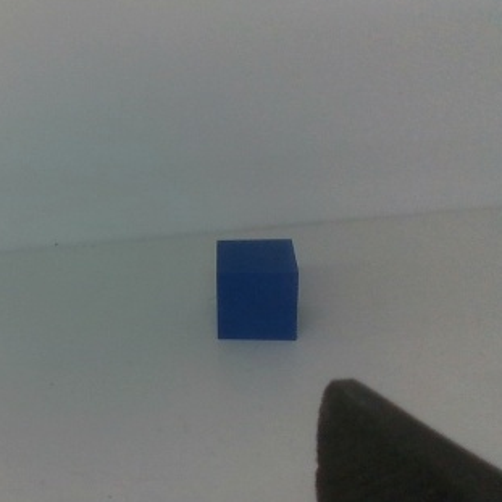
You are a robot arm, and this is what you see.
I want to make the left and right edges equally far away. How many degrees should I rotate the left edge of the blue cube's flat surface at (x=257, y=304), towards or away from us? turn it 3° towards us
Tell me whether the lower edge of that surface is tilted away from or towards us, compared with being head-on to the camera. away from us
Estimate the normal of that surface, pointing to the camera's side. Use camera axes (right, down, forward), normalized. [-0.05, 0.51, -0.86]
